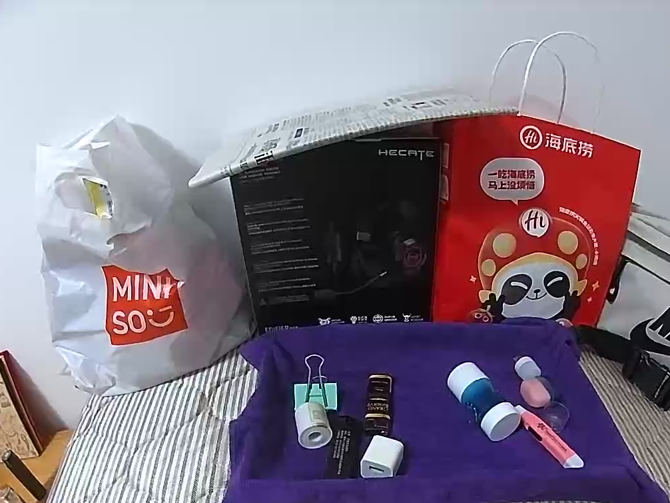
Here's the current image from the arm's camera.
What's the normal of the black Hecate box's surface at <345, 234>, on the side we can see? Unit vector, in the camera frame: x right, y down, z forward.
[0.05, 0.36, -0.93]
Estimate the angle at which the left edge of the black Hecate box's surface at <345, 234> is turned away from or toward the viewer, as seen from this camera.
Toward by 4 degrees.
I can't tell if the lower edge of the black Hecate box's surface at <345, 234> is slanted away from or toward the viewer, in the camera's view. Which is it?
Away.
